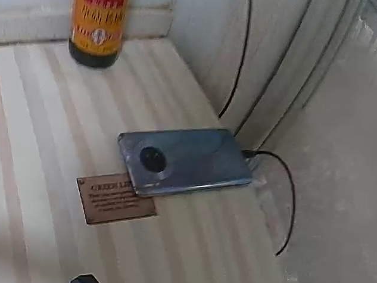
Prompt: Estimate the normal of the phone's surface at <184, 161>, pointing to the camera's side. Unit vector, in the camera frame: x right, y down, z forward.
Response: [0.43, -0.58, -0.69]

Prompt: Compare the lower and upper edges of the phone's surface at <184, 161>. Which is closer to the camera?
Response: The lower edge

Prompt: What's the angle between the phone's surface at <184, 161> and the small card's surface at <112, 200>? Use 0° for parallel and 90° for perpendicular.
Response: 1°

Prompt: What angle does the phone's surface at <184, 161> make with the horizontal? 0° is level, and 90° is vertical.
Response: 1°

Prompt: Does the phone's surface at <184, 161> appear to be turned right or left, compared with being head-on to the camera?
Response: Right

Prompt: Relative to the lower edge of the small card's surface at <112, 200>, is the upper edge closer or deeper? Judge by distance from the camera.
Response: Deeper

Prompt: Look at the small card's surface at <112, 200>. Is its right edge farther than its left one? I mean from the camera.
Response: Yes

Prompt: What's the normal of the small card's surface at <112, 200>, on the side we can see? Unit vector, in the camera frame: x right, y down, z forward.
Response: [0.41, -0.60, -0.69]

